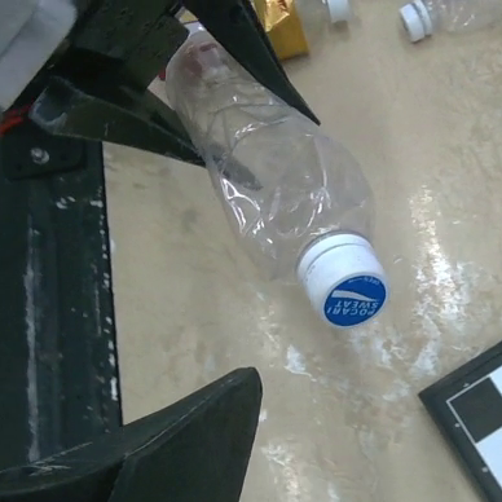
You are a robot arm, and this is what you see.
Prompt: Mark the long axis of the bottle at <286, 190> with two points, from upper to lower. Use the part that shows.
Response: <182, 40> and <373, 315>

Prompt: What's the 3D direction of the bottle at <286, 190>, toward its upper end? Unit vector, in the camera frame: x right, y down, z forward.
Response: [-0.37, -0.66, 0.66]

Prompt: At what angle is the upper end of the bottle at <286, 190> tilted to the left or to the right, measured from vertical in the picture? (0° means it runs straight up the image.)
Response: 35° to the left

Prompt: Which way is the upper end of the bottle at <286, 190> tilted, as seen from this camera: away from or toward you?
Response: away from me

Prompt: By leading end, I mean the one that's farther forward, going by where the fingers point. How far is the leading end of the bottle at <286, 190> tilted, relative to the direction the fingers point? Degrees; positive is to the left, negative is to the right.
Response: 32

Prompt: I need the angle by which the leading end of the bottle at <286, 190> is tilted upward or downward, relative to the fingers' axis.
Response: 9° upward

